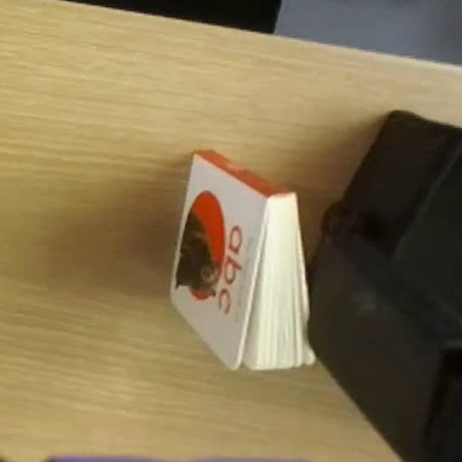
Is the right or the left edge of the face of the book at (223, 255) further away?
left

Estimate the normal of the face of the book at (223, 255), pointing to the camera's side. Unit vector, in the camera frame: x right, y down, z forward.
(-0.91, -0.07, -0.40)

